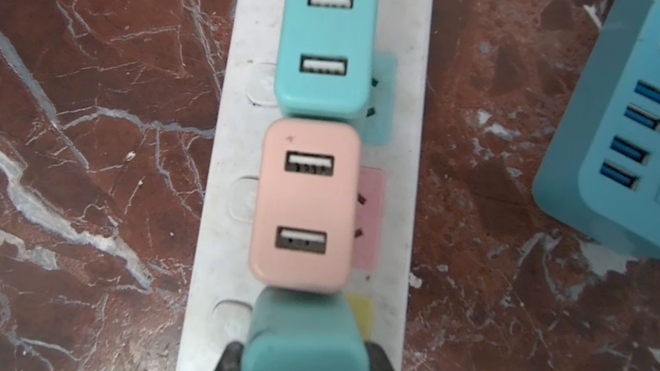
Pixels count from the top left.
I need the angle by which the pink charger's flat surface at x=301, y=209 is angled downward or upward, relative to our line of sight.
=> 1 degree up.
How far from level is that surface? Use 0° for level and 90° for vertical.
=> 1 degree.
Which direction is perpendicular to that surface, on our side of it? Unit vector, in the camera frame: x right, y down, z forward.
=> (-0.02, -0.08, -1.00)
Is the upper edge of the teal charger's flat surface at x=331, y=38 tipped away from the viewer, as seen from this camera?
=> Yes.
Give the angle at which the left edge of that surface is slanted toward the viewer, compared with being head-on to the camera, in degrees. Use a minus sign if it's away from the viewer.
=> -1
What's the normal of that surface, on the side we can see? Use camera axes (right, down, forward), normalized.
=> (-0.02, -0.10, -1.00)
